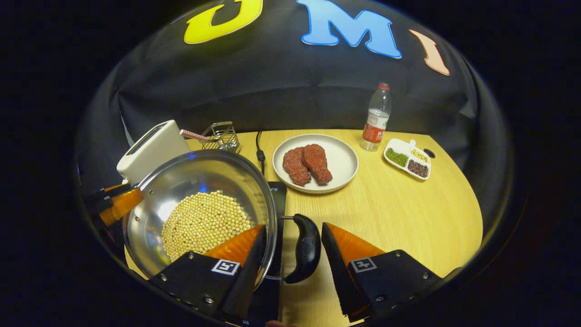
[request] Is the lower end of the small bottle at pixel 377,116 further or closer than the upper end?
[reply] Further
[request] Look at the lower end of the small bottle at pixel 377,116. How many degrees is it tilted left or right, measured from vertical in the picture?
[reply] Left by 12°
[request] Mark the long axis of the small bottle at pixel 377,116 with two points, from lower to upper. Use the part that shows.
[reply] 368,150 and 383,82
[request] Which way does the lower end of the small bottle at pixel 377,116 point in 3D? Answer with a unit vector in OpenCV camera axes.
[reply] [-0.01, 0.82, 0.57]
